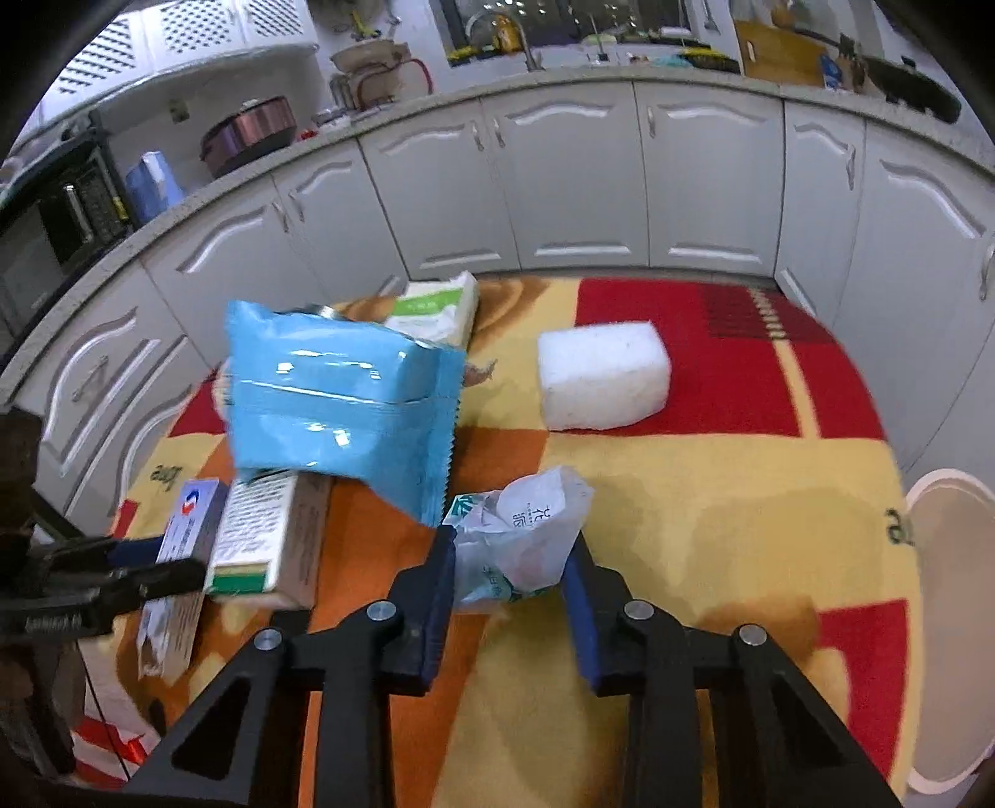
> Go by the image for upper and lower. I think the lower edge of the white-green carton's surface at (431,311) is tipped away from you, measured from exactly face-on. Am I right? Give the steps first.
Normal (right, down, forward): (-0.18, -0.64, -0.75)
Result: no
